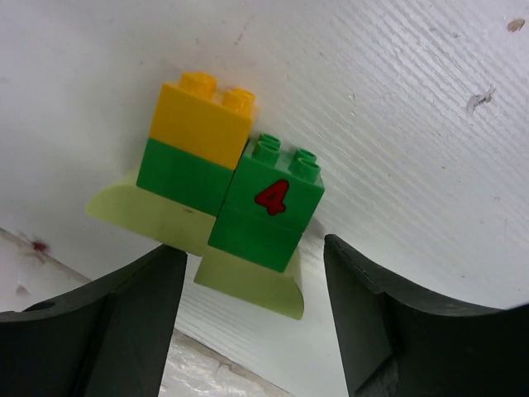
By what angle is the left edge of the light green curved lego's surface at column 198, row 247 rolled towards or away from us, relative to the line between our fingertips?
Away from us by 2 deg.

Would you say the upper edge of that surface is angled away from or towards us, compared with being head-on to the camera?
Towards us.

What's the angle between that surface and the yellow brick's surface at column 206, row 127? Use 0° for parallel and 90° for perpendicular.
1 deg.

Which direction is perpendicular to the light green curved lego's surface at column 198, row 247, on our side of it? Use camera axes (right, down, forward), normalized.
(-0.04, 0.35, -0.94)

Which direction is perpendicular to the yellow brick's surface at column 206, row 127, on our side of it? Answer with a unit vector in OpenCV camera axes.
(-0.05, 0.37, -0.93)

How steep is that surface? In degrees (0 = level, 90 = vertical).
1 deg.

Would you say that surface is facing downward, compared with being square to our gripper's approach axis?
No.

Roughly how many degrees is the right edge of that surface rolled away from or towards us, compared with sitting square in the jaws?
Towards us by 2 deg.

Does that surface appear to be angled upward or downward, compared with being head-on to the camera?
Downward.

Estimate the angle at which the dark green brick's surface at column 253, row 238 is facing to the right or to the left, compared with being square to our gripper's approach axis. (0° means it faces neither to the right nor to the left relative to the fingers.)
To the left by 3 deg.

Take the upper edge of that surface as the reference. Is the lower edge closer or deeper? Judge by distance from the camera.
Deeper.

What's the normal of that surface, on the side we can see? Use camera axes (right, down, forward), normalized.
(-0.06, 0.36, -0.93)

